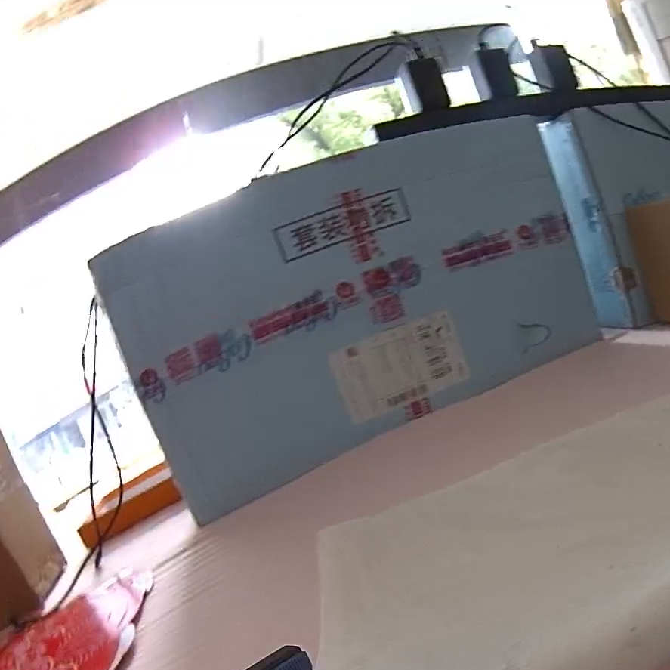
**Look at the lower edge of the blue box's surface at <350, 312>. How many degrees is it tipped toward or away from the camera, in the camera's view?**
5° toward the camera

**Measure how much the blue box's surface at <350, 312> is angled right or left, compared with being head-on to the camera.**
11° right

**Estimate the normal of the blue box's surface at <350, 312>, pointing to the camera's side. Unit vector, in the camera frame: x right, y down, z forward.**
(0.16, -0.04, -0.99)

